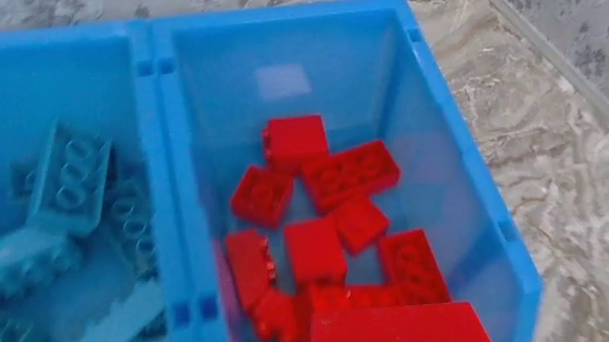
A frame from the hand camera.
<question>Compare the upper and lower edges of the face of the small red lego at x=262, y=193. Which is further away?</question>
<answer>Upper.</answer>
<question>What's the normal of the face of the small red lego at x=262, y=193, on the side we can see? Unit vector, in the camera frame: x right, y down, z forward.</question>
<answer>(0.02, -0.41, -0.91)</answer>
